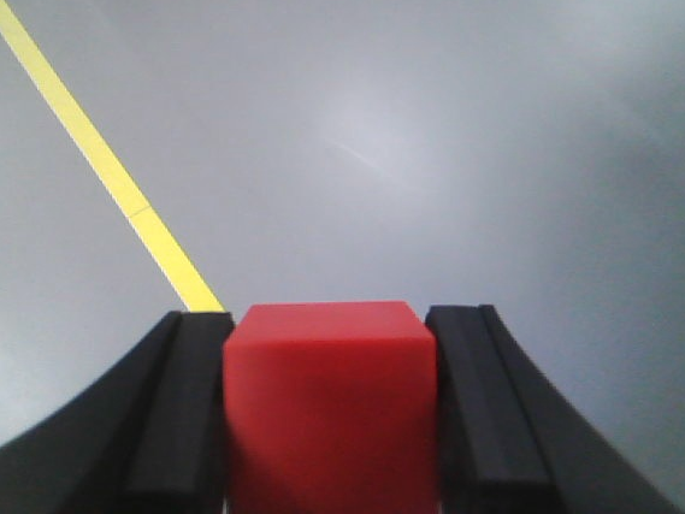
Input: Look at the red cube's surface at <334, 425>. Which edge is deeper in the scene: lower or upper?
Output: lower
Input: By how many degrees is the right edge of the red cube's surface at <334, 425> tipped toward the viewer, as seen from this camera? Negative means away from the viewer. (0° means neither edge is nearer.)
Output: -7
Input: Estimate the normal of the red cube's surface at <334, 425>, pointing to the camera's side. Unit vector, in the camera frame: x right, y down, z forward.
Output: (0.13, 0.20, -0.97)
